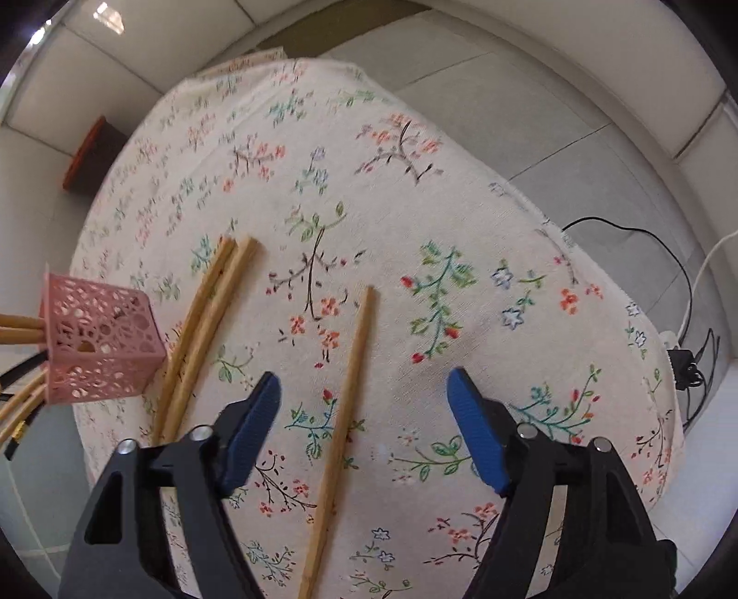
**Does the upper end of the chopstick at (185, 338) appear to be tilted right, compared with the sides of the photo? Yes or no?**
yes

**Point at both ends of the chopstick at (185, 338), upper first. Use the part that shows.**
(231, 237) and (154, 444)

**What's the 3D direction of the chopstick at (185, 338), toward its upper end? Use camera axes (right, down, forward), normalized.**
x=0.50, y=-0.87, z=-0.01

